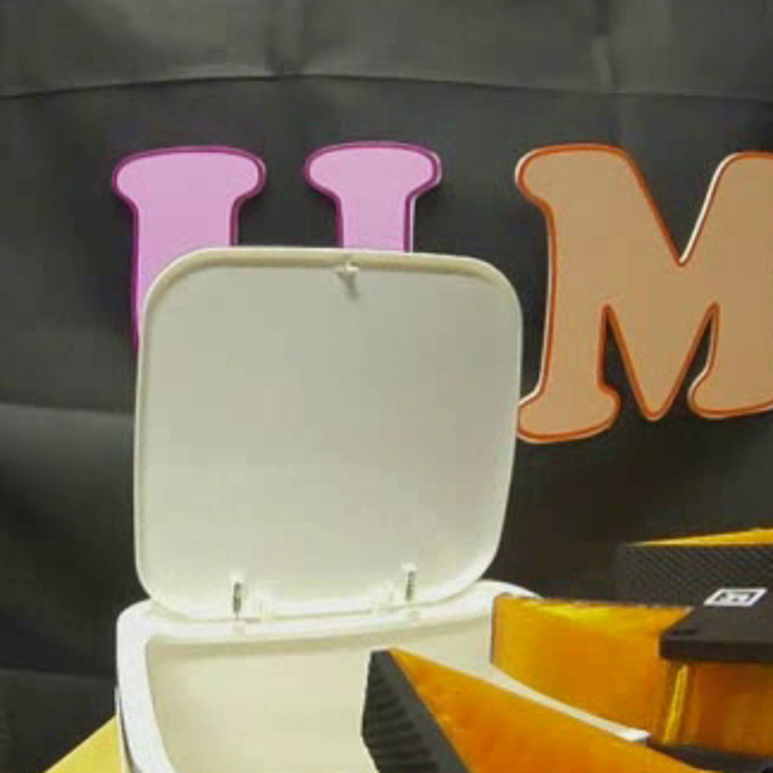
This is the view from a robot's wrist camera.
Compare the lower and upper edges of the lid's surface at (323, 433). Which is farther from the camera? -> Lower.
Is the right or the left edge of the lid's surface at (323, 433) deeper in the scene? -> Right.
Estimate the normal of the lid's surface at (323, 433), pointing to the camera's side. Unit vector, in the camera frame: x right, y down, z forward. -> x=0.42, y=0.15, z=-0.90
